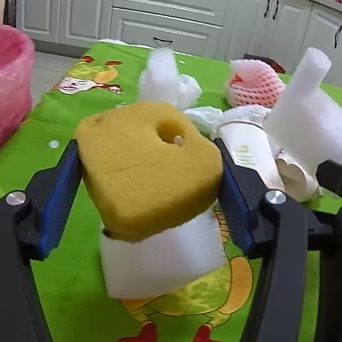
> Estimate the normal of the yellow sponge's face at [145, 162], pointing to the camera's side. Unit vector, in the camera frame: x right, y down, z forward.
(0.05, -0.66, -0.75)
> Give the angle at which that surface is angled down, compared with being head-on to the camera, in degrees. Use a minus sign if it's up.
-43
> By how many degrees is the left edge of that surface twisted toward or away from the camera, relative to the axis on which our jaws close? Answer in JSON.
{"direction": "away", "degrees": 1}
